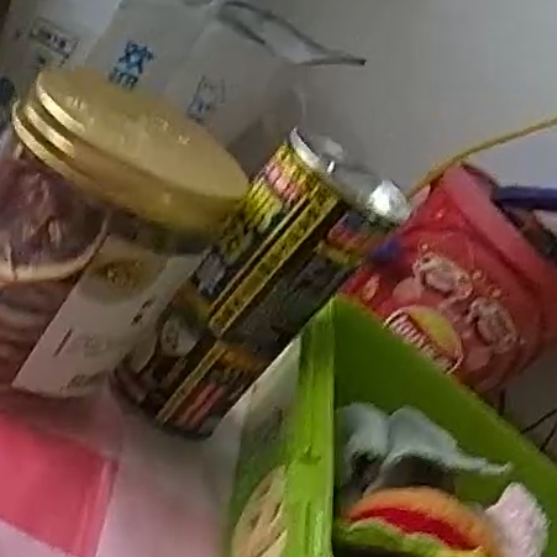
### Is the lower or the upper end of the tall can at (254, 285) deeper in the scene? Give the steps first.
Ends: upper (357, 156); lower (153, 419)
Axis, lower to upper (right, down, forward): (0.57, -0.75, -0.33)
Result: Lower.

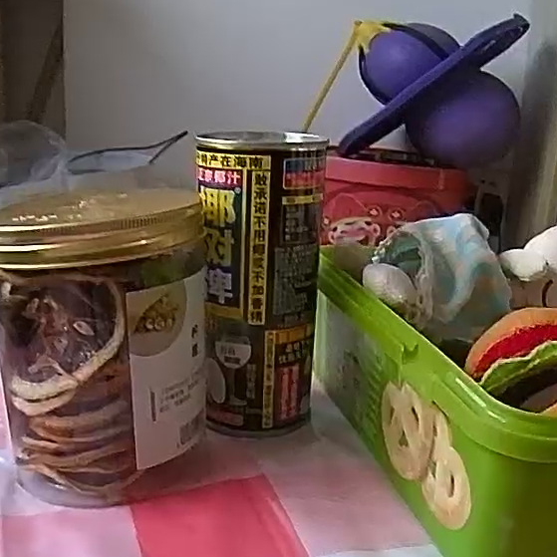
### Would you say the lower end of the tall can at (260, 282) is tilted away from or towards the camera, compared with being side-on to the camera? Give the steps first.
Ends: lower (262, 435); upper (260, 131)
Axis, upper to lower (right, down, forward): (0.00, 0.97, 0.26)
Result: Away.

